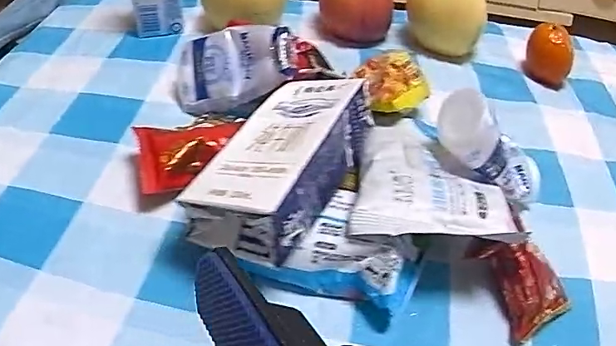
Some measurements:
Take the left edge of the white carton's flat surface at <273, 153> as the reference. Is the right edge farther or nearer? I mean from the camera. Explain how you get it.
Normal (right, down, forward): (-0.22, -0.84, -0.50)
Result: nearer

